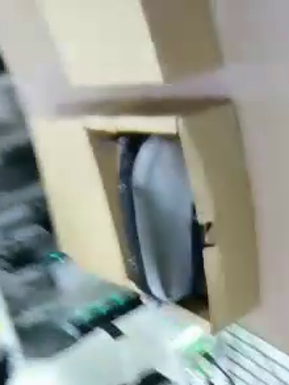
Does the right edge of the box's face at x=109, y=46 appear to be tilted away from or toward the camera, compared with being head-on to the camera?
toward
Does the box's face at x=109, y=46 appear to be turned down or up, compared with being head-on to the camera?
down
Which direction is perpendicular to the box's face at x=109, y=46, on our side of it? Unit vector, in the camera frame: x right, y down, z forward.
(-0.76, 0.36, -0.54)
